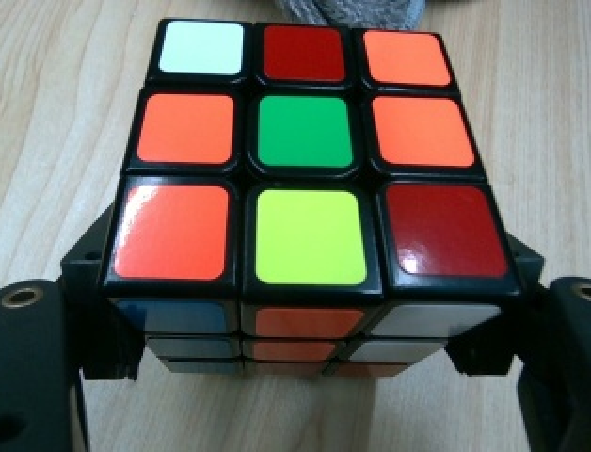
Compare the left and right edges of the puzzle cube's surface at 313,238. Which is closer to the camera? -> left
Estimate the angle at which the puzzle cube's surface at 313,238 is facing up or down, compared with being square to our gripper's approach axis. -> up by 45°
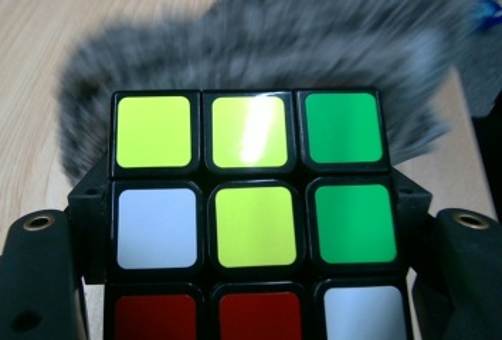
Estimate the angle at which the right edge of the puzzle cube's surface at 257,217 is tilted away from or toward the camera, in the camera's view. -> away by 8°
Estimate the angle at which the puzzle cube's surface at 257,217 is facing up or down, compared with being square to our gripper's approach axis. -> up by 30°
